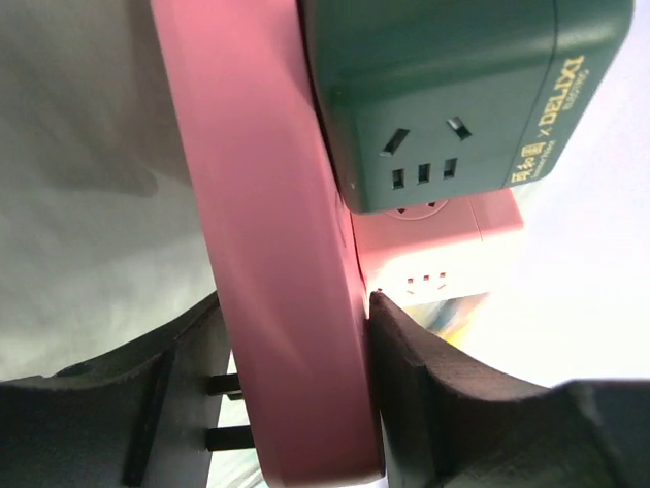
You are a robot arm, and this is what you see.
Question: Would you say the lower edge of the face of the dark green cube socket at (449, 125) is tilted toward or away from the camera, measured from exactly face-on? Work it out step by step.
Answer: Normal (right, down, forward): [0.09, 0.87, -0.48]
Result: away

